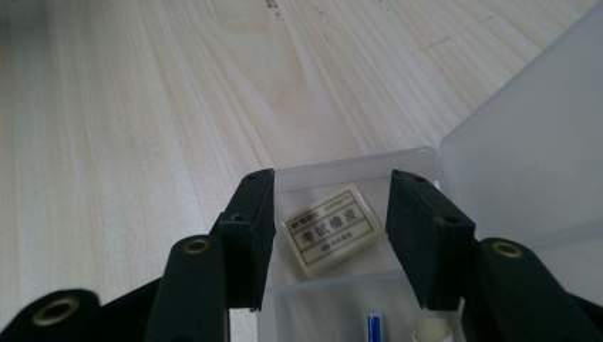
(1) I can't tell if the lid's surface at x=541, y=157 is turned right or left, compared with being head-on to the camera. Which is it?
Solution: Left
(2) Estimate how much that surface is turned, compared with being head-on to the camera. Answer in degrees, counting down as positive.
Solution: 7
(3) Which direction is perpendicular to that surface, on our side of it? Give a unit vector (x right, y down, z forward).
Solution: (-0.99, 0.10, -0.08)
